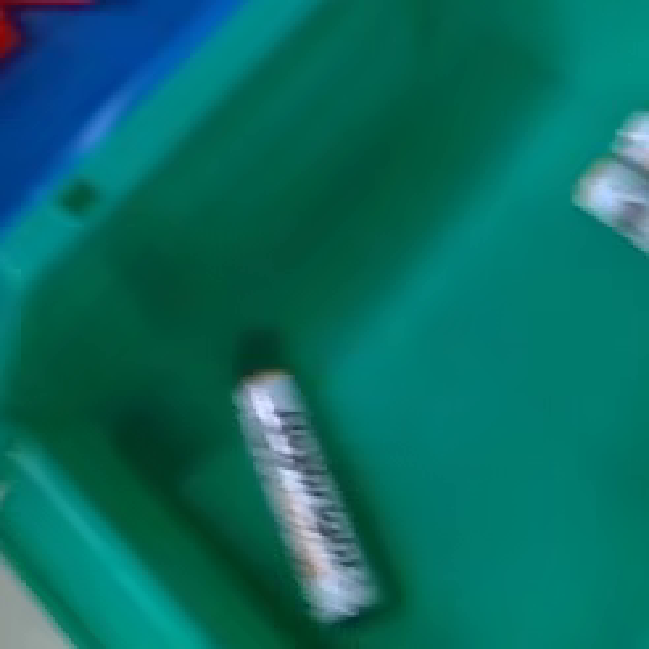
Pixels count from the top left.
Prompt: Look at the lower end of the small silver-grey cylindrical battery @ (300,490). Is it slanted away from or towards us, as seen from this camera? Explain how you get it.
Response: Ends: lower (350,619); upper (255,372)
Axis, upper to lower (right, down, forward): x=0.38, y=0.86, z=-0.36
Result: Towards

